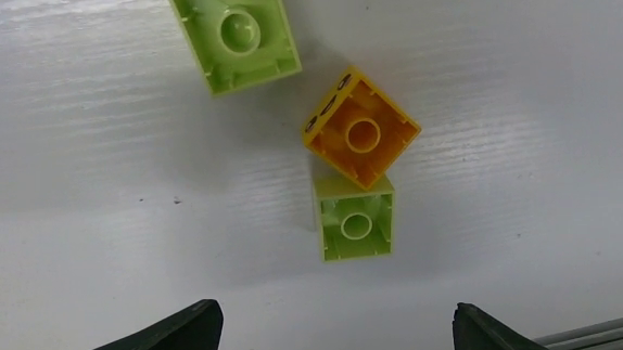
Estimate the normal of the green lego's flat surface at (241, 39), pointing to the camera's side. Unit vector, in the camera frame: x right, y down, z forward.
(0.10, 0.40, -0.91)
